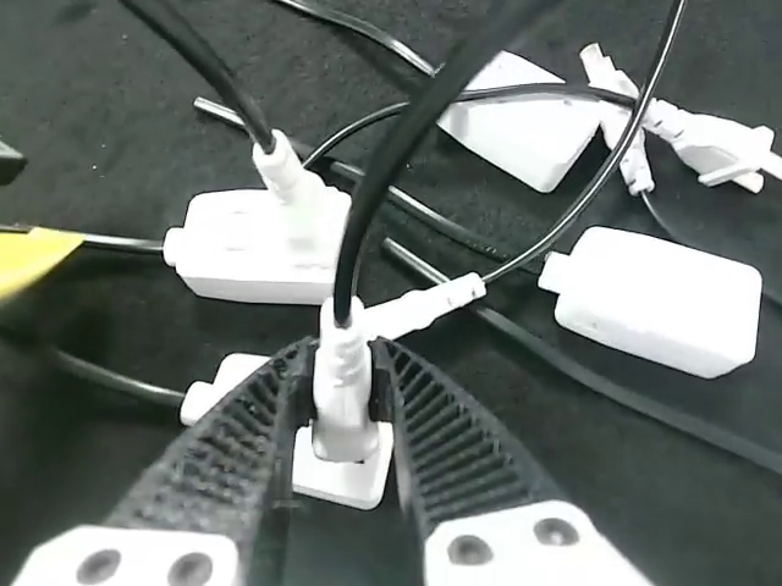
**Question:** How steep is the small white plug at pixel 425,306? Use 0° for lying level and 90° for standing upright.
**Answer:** 6 degrees

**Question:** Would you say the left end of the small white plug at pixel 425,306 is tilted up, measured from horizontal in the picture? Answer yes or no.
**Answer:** no

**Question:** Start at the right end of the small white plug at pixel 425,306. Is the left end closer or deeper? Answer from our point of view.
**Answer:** closer

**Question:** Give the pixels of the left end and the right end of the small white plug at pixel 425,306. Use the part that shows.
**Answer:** 367,330 and 484,282

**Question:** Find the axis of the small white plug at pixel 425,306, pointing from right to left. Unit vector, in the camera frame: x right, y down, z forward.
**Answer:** [-0.90, 0.36, -0.24]

